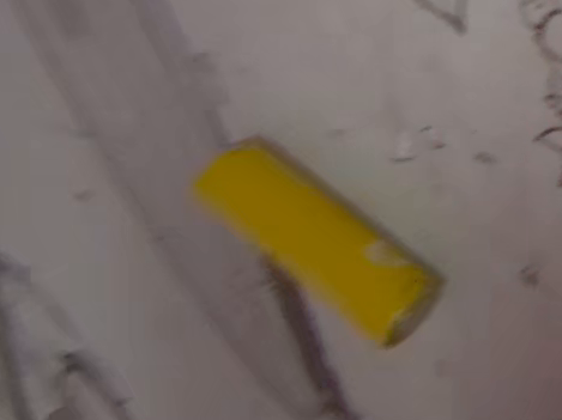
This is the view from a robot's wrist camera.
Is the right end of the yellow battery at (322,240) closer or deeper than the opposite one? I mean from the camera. closer
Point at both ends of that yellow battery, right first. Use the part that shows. (418,323) and (222,153)
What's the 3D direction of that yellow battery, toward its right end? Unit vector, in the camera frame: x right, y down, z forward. [0.62, 0.63, -0.46]
